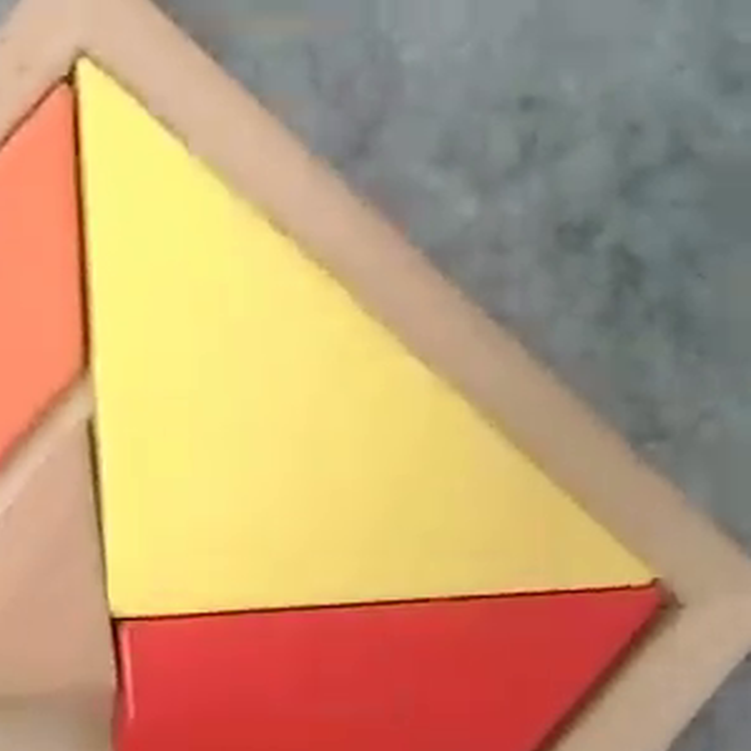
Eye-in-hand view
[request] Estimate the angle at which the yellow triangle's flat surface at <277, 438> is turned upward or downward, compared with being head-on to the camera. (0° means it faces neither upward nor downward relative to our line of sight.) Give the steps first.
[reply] Normal (right, down, forward): x=0.35, y=-0.20, z=-0.91
Result: Upward by 9 deg.
